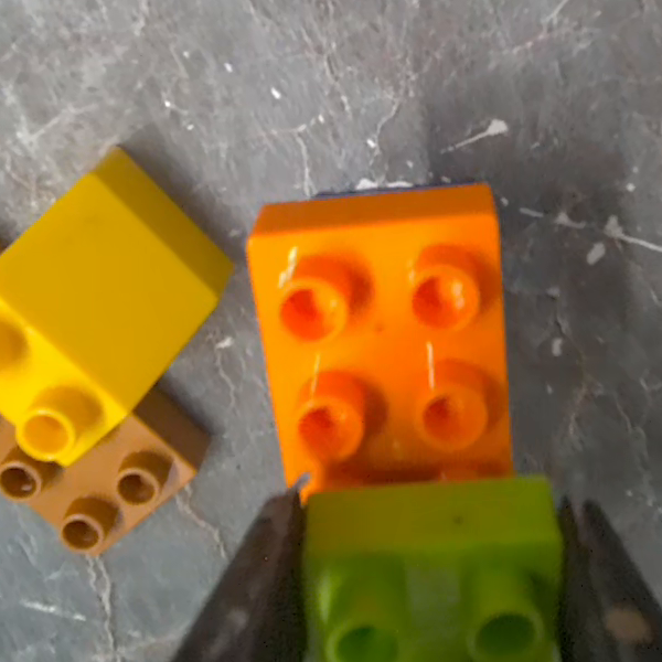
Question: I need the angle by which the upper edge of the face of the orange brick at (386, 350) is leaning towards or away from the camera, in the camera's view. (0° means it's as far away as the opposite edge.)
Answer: towards the camera by 25°

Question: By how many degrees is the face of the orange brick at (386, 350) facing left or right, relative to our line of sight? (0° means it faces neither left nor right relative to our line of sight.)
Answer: left by 3°

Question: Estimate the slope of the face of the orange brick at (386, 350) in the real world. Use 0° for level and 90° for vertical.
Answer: 9°

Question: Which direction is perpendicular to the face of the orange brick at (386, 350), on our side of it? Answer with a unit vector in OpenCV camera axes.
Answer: x=-0.11, y=0.40, z=-0.91

